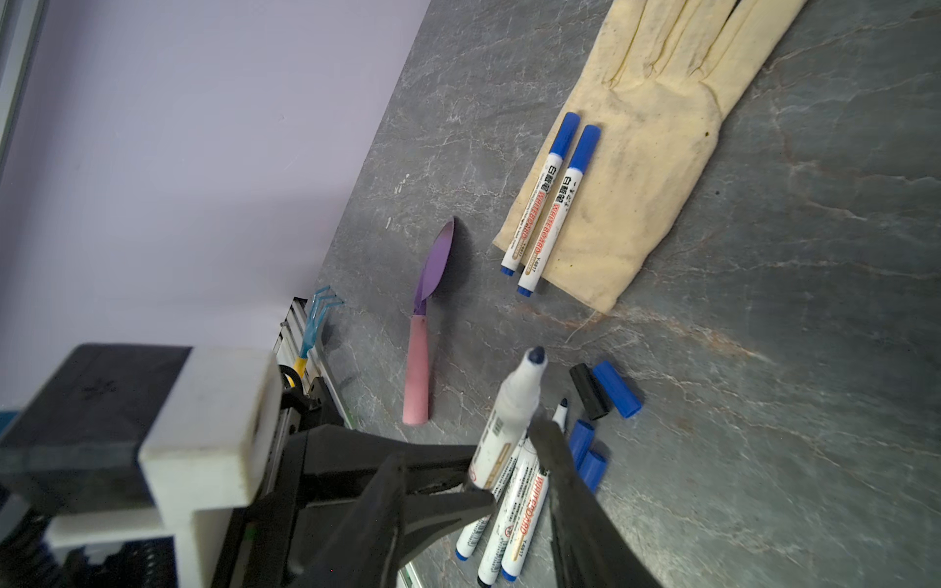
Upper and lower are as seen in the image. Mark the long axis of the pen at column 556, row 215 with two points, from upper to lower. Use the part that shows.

column 594, row 125 and column 522, row 294

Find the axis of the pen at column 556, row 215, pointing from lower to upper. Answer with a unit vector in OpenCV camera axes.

(0.40, -0.91, -0.09)

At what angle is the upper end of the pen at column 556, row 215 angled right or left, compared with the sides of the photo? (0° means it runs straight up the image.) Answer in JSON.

{"direction": "right", "degrees": 23}

